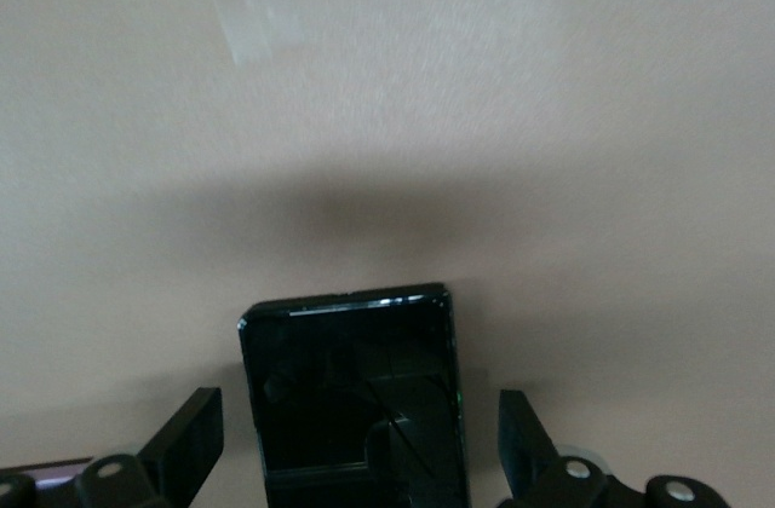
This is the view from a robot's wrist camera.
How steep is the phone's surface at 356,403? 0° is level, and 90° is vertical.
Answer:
3 degrees
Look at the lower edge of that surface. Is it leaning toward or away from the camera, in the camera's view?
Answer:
away from the camera
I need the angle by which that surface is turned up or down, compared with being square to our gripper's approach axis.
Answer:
2 degrees down
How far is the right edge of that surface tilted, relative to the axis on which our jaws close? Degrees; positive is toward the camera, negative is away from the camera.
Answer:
0
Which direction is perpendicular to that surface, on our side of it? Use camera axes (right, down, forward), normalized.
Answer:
[-0.01, 0.19, -0.98]
